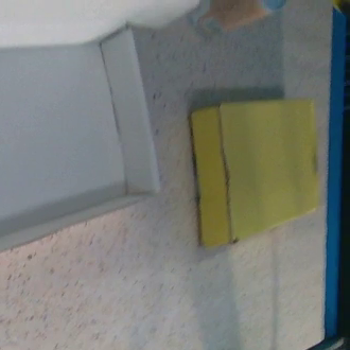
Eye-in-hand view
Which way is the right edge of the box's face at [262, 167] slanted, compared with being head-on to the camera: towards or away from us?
Away.

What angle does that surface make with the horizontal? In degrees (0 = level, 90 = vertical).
1°.

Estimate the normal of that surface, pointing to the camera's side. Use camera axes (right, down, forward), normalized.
x=0.81, y=-0.09, z=-0.58

